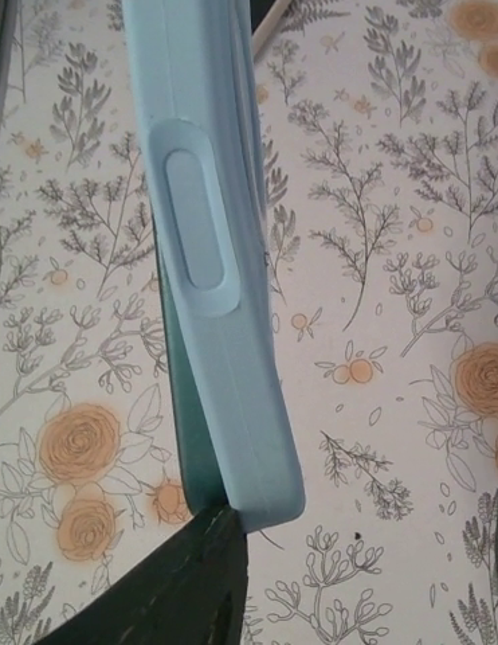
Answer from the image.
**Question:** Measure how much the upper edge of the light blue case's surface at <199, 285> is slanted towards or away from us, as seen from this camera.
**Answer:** towards by 7°

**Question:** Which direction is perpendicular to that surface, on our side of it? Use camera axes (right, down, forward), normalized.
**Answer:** (0.02, 0.17, -0.98)

